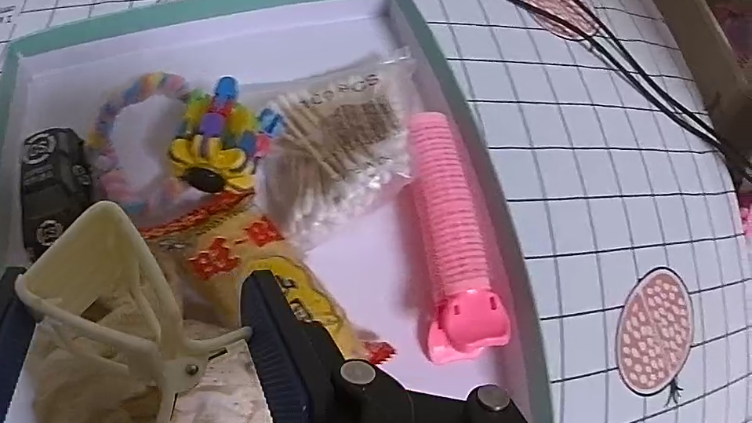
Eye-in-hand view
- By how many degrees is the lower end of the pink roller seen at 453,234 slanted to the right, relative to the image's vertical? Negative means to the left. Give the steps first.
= Ends: lower 470,358; upper 423,112
Result: 11
